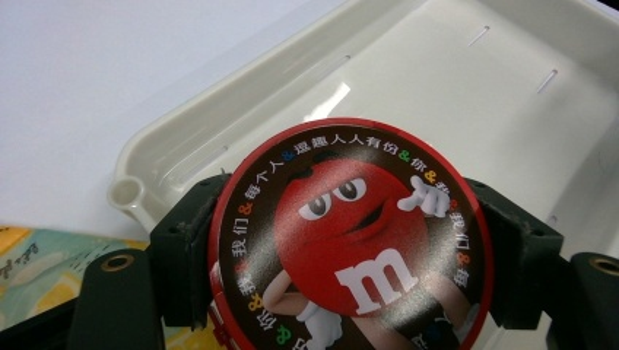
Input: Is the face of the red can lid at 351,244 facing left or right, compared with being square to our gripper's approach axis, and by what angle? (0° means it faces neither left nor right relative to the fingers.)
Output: 5 degrees right.
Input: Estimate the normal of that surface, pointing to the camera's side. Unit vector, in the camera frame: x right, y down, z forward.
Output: (0.06, -0.31, -0.95)
